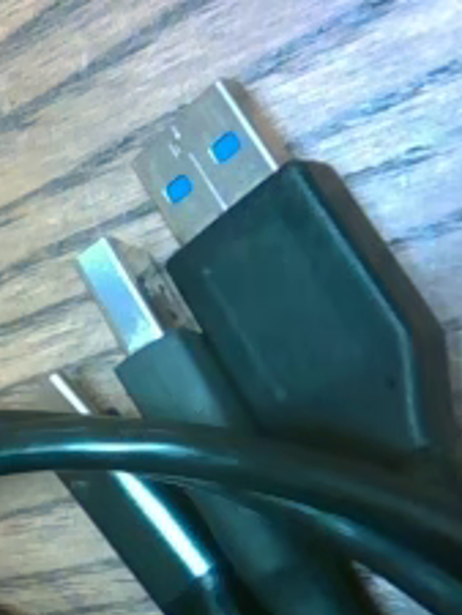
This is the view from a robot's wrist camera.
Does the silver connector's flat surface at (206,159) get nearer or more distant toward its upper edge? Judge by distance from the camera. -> More distant
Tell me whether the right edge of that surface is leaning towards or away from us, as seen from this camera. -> Towards
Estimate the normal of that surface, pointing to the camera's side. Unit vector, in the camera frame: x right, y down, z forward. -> (-0.25, -0.11, -0.96)
